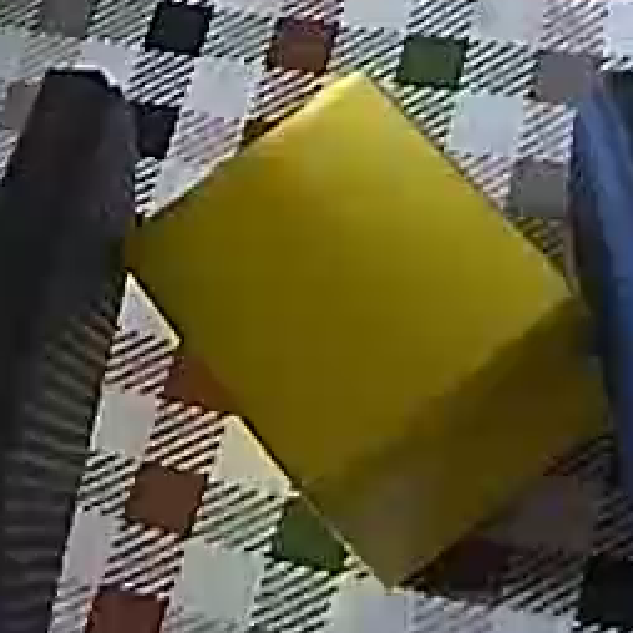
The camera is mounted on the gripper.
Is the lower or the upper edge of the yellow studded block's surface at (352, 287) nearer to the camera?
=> lower
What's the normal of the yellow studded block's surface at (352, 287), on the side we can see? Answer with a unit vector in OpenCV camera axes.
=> (-0.20, -0.37, -0.91)
